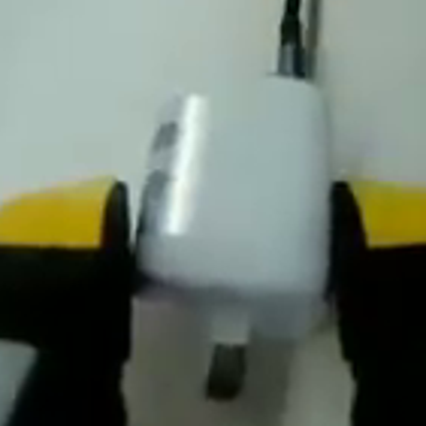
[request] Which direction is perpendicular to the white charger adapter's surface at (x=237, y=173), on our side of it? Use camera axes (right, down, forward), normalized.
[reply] x=0.02, y=-0.48, z=-0.88
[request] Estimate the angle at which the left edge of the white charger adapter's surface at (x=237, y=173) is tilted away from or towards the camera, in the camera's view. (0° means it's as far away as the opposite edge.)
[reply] 3 degrees towards the camera
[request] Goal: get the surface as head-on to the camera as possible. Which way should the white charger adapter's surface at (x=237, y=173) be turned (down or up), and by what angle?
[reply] turn it 32 degrees down
